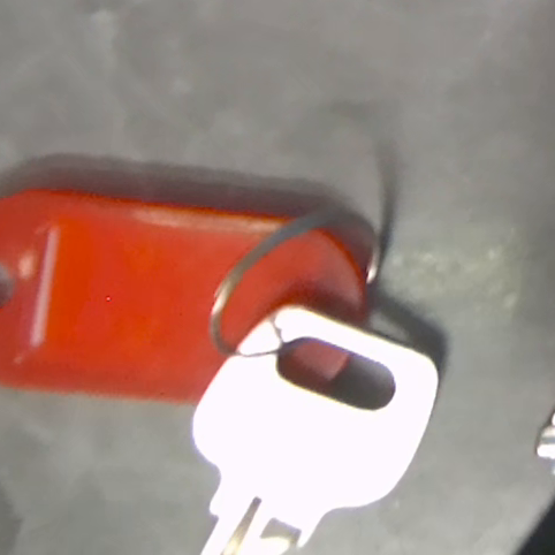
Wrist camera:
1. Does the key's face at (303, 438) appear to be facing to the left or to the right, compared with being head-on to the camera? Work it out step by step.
Normal (right, down, forward): (-0.37, 0.47, -0.80)
Result: Left
